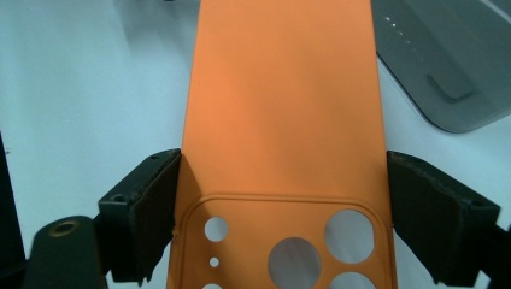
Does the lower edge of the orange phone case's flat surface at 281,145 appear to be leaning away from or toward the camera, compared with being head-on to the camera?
toward the camera
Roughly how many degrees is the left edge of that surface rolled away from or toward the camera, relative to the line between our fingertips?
1° away from the camera
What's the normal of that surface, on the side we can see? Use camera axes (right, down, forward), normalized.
x=0.00, y=-0.19, z=-0.98
